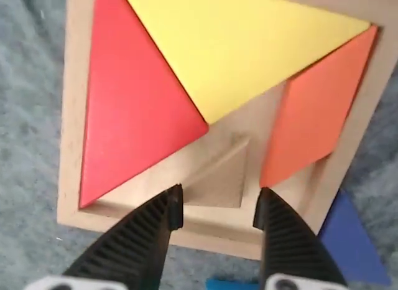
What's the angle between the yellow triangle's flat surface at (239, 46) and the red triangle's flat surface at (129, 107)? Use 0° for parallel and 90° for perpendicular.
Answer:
3°
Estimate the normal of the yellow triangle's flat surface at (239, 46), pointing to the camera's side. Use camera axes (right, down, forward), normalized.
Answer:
x=0.00, y=0.38, z=-0.92
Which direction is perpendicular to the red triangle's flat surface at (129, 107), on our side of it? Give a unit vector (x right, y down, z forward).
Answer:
x=-0.04, y=0.35, z=-0.93
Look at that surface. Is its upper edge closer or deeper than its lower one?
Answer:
Closer
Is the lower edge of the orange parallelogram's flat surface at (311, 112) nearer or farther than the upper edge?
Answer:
Farther
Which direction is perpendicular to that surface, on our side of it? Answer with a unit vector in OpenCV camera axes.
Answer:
x=0.01, y=0.37, z=-0.93
